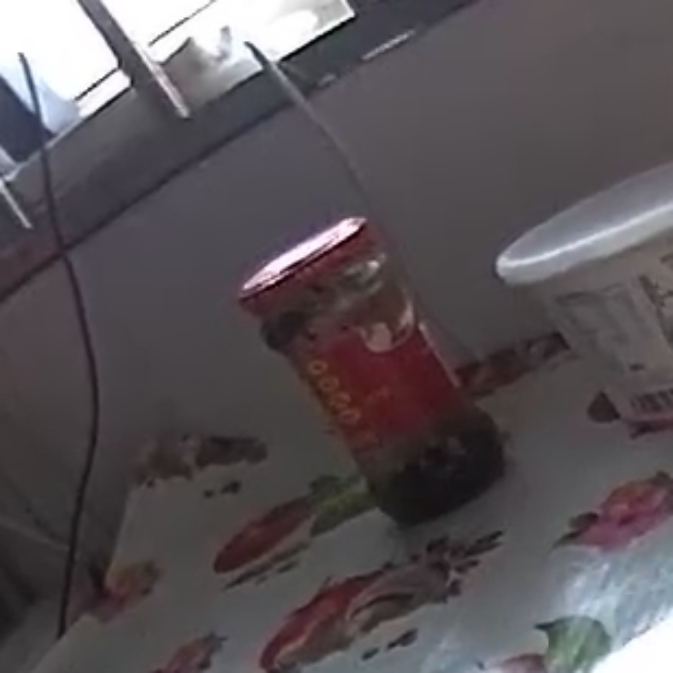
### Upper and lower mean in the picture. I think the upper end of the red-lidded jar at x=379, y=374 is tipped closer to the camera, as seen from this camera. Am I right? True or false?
True

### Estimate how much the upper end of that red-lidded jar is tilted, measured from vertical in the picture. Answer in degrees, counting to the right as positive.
-30

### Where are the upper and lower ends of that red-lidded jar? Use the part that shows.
x=301, y=241 and x=456, y=507

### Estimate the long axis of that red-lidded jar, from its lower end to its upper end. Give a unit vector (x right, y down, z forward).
(-0.49, -0.85, -0.17)

